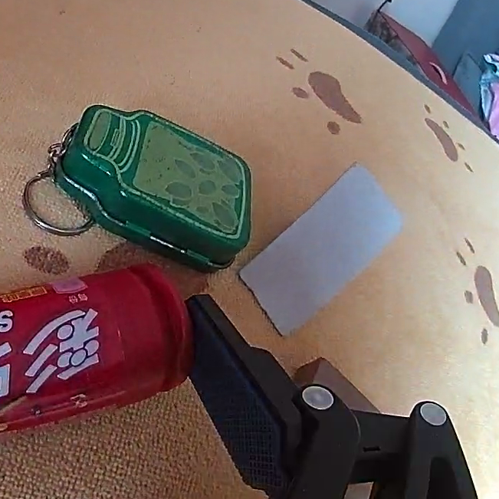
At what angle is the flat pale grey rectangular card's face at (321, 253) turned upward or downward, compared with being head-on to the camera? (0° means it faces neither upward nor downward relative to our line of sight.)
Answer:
Up by 2 degrees
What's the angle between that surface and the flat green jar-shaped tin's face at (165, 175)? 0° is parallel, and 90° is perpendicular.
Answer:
44 degrees
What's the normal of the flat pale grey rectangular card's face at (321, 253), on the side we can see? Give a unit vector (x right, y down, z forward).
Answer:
[0.04, -0.05, -1.00]
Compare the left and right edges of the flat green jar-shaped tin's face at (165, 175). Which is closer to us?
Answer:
Left
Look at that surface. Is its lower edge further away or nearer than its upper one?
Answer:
Nearer
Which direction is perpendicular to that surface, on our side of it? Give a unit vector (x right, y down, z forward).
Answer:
[0.60, -0.44, -0.67]
